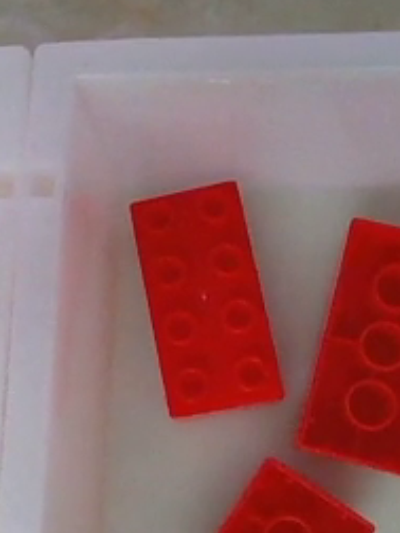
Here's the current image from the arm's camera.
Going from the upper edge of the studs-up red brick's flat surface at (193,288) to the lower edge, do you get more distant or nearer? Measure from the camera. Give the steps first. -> Normal (right, down, forward): (-0.09, -0.22, -0.97)
Result: nearer
